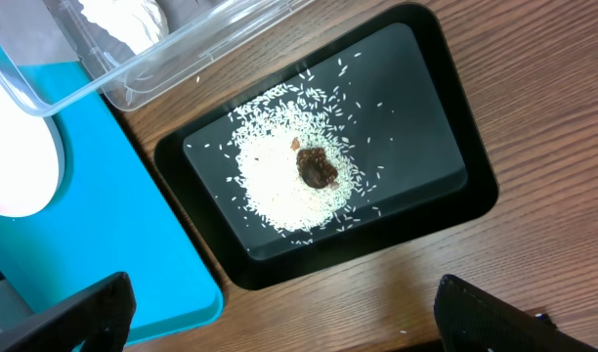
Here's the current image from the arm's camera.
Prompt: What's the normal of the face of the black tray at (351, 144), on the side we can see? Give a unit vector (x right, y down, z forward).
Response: [-0.13, 0.36, -0.92]

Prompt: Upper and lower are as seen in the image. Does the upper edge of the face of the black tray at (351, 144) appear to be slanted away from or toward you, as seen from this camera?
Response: toward

